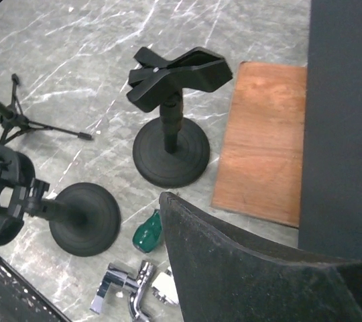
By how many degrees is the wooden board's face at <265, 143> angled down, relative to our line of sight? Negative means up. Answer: -18
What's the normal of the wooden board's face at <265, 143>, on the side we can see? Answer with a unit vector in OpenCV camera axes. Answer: (0.03, -0.25, -0.97)
